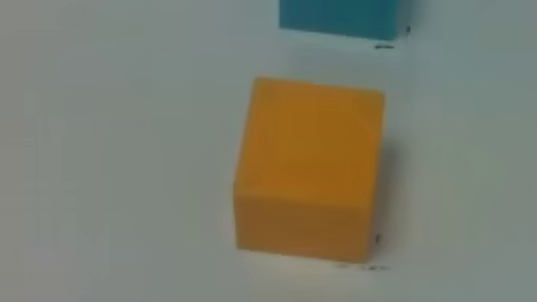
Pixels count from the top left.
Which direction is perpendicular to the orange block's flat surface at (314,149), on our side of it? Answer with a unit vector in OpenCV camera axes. (-0.04, -0.49, -0.87)
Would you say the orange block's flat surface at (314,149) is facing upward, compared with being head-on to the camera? Yes
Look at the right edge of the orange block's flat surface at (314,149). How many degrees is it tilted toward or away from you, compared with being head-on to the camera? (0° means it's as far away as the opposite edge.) 0°
